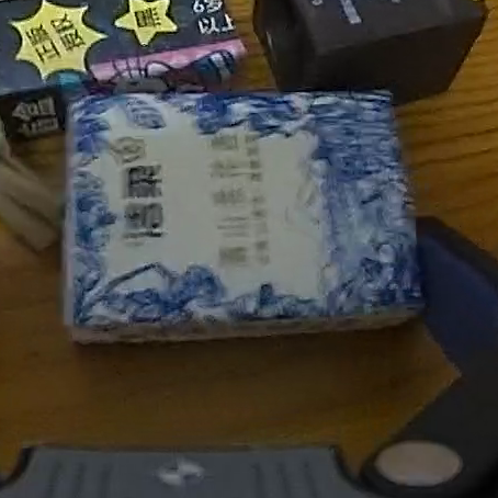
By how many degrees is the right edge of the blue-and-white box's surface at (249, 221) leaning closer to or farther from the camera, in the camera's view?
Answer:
farther by 2 degrees
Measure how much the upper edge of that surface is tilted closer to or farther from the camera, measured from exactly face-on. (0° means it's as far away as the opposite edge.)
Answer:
farther by 19 degrees
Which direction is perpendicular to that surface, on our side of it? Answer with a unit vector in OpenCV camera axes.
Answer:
[0.03, -0.30, -0.95]
